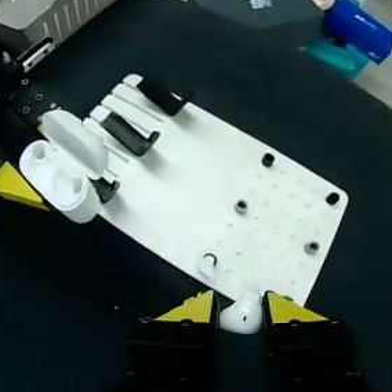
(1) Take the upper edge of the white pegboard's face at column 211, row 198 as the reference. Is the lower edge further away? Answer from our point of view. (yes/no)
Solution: No.
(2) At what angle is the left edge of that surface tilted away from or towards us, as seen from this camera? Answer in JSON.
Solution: {"direction": "towards", "degrees": 5}
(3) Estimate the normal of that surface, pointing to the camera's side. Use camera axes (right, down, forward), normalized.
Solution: [0.03, -0.33, -0.94]
